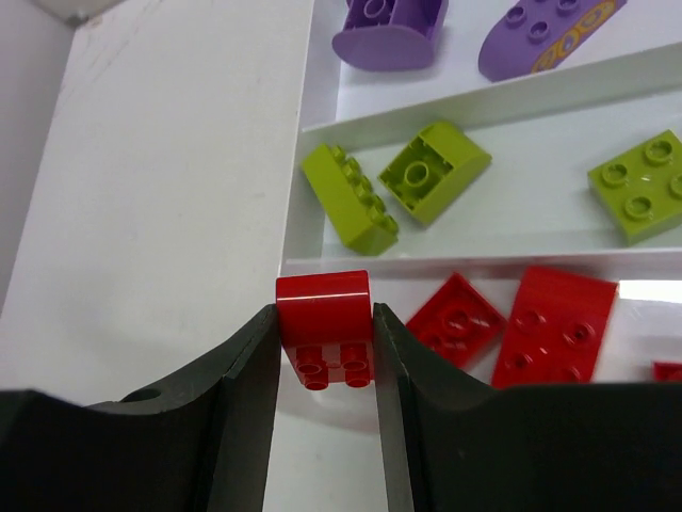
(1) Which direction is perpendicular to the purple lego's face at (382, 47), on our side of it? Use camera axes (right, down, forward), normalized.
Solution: x=-0.28, y=0.96, z=-0.06
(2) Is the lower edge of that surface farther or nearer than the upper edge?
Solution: Farther.
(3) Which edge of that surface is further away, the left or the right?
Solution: Left.
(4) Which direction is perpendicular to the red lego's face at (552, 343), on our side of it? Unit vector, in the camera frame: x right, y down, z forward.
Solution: x=-0.54, y=-0.24, z=-0.81
